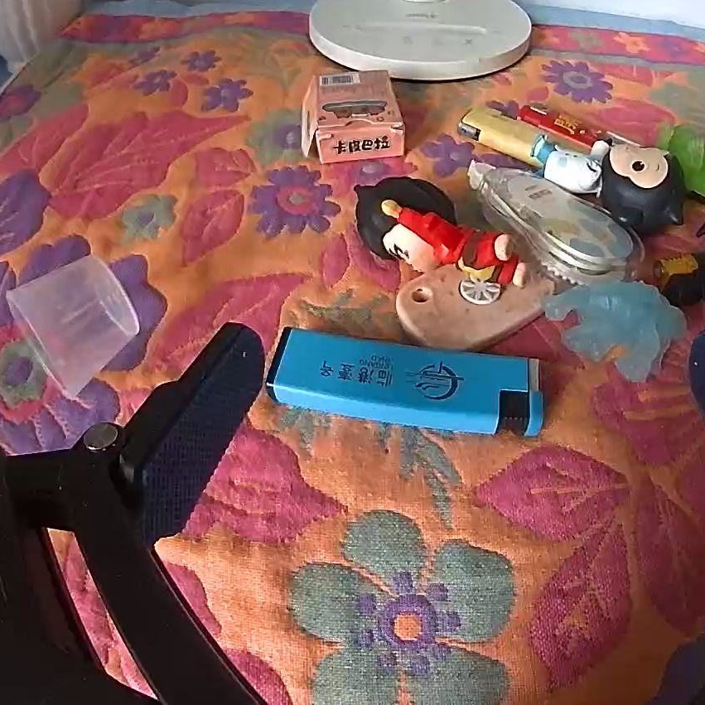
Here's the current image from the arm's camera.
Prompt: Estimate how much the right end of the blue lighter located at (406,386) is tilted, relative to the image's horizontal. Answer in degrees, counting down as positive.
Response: 11

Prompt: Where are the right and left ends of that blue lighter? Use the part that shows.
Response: (544,406) and (271,355)

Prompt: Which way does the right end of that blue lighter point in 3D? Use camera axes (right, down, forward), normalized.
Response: (0.96, 0.19, -0.20)

